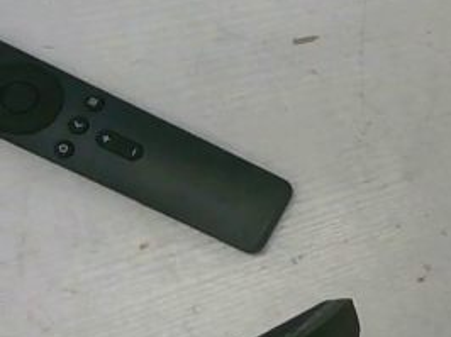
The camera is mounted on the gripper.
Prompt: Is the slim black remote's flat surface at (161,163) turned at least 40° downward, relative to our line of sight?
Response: no

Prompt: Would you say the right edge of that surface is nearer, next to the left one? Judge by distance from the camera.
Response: yes

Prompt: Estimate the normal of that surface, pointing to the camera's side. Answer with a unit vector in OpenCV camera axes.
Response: x=-0.16, y=-0.25, z=-0.96

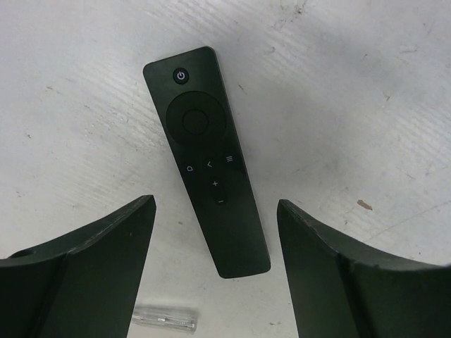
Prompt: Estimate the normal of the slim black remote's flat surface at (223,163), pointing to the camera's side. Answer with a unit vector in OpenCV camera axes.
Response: x=-0.02, y=0.42, z=-0.91

